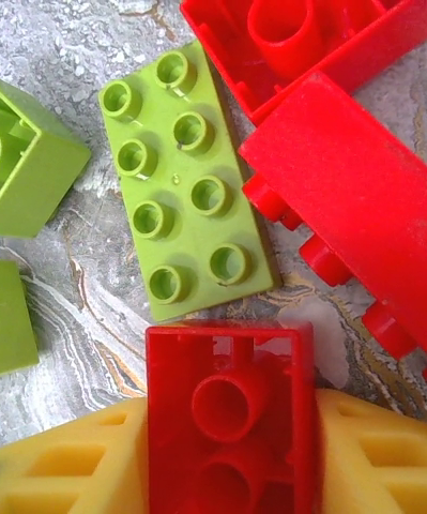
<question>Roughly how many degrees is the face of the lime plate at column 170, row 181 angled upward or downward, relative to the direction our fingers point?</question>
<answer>Up by 28 deg.</answer>
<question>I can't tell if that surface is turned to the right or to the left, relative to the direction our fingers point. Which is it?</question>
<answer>Left.</answer>
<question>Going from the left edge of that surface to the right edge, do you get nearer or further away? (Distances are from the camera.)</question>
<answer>Nearer.</answer>
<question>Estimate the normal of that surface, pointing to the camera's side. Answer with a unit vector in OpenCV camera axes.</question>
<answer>(-0.38, -0.05, -0.93)</answer>
